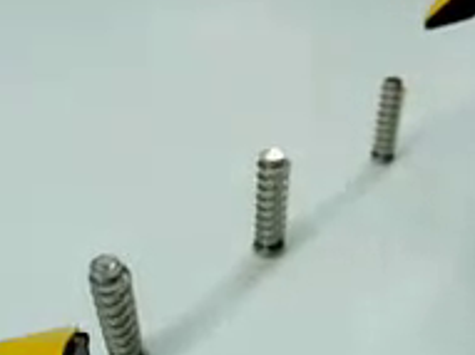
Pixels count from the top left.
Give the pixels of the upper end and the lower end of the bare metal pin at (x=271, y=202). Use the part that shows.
(x=274, y=149) and (x=268, y=254)
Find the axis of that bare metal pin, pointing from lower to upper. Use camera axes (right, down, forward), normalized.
[0.02, -0.81, -0.58]
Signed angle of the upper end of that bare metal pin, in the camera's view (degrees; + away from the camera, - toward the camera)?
-39
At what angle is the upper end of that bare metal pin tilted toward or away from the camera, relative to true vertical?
toward by 1°
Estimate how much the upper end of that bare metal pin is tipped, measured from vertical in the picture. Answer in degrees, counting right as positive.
3
